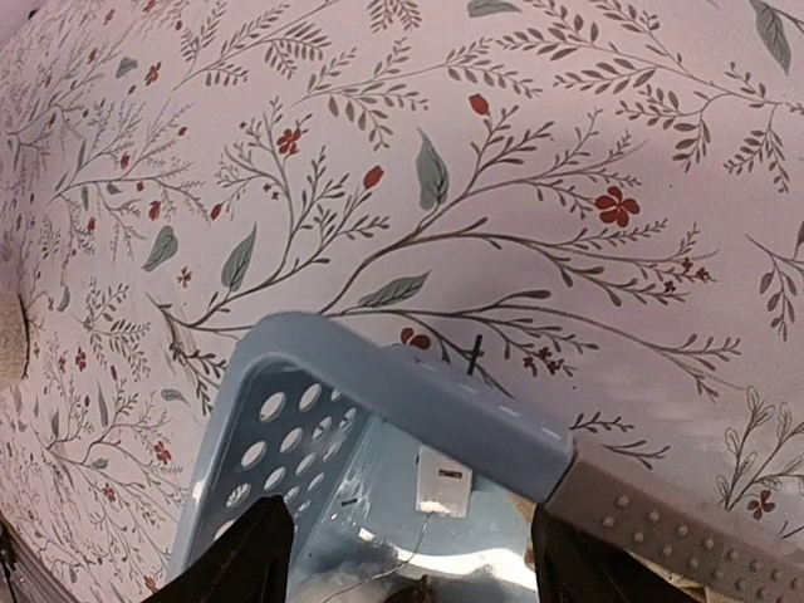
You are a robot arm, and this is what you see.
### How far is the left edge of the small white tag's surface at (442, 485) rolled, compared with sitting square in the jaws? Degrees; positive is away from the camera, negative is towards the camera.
20

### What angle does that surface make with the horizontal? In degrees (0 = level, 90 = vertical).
6°

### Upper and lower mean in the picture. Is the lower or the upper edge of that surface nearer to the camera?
the upper edge

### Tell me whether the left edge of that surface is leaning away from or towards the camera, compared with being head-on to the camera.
away from the camera

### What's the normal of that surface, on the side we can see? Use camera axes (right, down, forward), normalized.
(-0.35, 0.09, -0.93)

